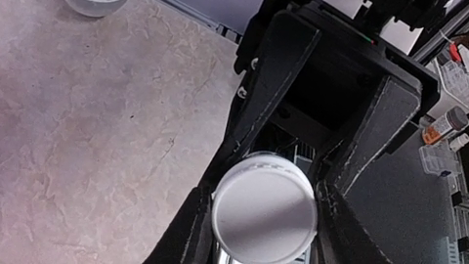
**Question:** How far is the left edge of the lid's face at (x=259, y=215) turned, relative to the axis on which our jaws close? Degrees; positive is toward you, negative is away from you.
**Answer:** 2

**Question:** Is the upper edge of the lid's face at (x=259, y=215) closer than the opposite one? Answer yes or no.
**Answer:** yes

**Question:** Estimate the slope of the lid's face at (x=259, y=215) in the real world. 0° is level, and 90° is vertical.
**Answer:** 44 degrees

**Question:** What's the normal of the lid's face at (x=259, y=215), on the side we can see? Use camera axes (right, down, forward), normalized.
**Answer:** (-0.05, 0.10, -0.99)

